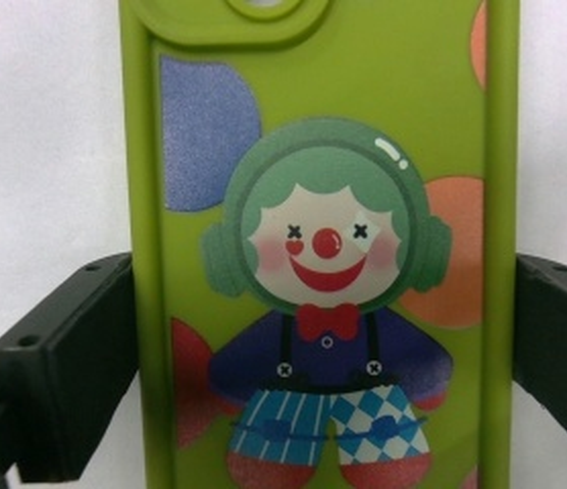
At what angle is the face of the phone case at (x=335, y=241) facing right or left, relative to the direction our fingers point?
0°
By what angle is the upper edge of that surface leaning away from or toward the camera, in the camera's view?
5° toward the camera
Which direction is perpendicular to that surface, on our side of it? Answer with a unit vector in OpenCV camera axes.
x=0.00, y=0.09, z=-1.00
